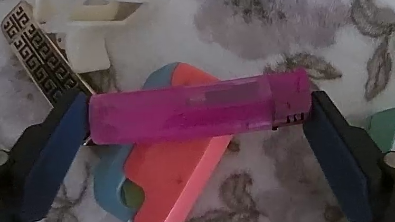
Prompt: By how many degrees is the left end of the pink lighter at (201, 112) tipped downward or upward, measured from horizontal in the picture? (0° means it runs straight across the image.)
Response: 7° downward

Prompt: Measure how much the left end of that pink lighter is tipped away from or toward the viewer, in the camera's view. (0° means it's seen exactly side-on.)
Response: 7° away from the viewer

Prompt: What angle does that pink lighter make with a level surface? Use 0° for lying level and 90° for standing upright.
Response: 2°

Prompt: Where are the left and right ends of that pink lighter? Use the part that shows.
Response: (89, 122) and (312, 94)

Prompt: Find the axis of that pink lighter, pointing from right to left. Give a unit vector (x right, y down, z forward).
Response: x=-0.98, y=0.13, z=0.12

